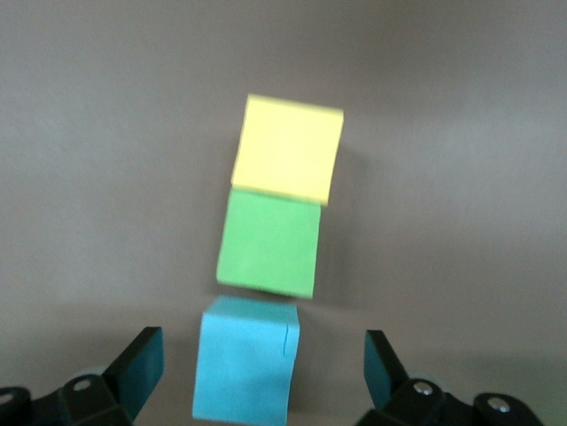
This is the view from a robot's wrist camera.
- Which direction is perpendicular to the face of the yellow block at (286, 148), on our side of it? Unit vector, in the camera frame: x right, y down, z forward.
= (-0.01, -0.10, -1.00)
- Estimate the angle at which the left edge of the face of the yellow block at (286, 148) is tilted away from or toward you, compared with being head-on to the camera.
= 0 deg
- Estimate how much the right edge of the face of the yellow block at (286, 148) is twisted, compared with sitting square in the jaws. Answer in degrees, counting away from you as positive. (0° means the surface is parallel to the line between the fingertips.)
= 0
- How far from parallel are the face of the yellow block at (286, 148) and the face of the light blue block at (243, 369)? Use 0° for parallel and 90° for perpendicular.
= 4 deg
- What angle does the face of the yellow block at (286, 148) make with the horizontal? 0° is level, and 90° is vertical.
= 1 deg
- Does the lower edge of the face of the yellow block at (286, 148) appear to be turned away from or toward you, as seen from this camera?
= toward me
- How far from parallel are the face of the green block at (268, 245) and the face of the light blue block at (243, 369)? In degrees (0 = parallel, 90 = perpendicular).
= 6 deg
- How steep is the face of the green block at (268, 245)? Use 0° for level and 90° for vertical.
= 4 deg
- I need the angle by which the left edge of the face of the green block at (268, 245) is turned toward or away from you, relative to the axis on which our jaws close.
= 2 deg toward me
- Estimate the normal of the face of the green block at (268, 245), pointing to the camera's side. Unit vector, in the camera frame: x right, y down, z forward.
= (0.02, -0.13, -0.99)
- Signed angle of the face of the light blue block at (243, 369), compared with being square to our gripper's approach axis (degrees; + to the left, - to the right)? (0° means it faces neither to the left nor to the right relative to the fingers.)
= 1
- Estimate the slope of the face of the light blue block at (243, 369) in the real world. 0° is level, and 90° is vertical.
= 3 deg
